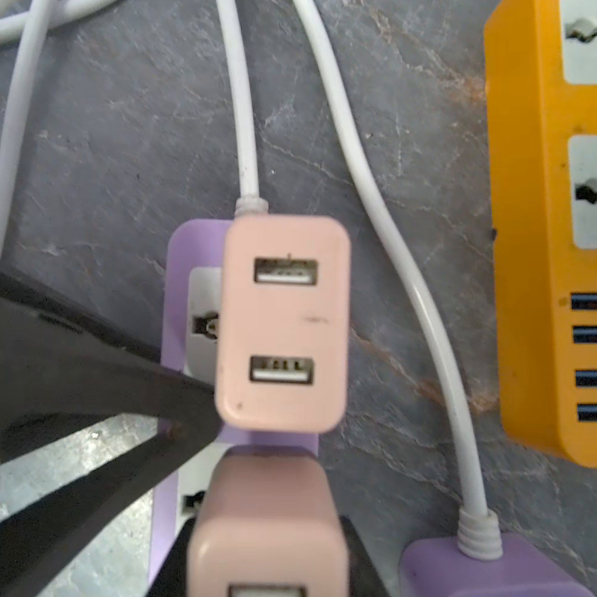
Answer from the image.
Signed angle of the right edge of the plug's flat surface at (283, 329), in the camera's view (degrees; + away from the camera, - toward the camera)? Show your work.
Normal (right, down, forward): x=0.06, y=-0.11, z=-0.99
Result: 2
